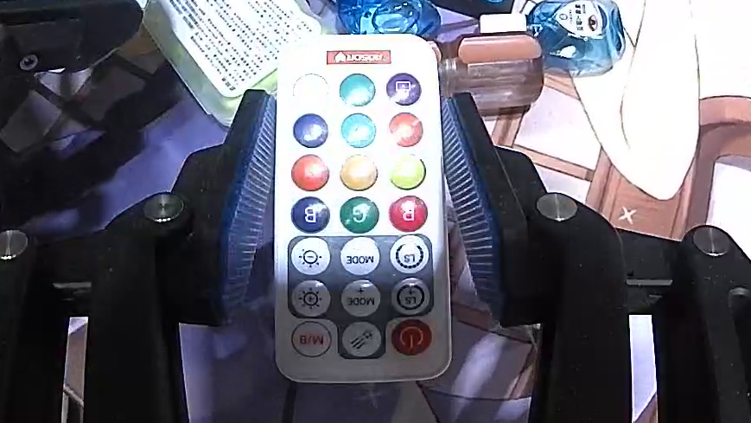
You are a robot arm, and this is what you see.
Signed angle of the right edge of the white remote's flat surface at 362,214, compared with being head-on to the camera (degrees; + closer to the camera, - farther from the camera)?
-3
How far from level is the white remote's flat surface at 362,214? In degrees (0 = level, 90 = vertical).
12 degrees
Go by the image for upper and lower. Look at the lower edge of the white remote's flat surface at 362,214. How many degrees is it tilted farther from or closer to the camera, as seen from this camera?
closer by 5 degrees
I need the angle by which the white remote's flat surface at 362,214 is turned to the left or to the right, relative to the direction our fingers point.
right by 2 degrees
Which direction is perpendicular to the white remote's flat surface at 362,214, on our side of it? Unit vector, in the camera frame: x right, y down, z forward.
(0.07, -0.08, -0.99)
